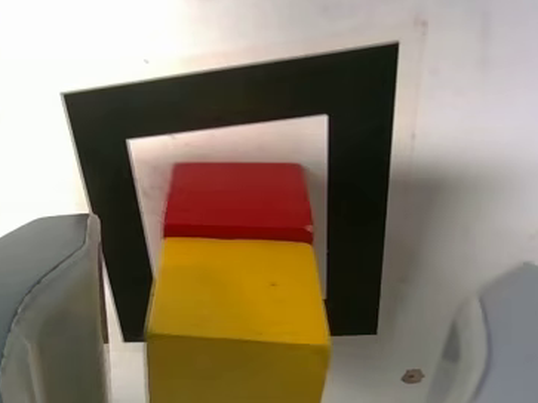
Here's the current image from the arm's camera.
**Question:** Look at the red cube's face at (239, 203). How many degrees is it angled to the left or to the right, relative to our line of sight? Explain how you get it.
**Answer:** Normal (right, down, forward): x=0.05, y=-0.87, z=-0.48
Result: To the right by 3 degrees

